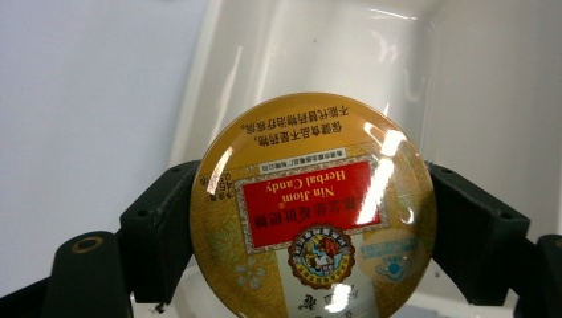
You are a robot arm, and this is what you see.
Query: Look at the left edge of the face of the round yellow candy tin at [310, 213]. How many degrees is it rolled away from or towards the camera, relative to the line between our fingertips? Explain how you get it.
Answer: Normal (right, down, forward): (0.00, -0.01, -1.00)
Line between the fingertips: (1.00, 0.00, 0.00)
Result: 0 degrees
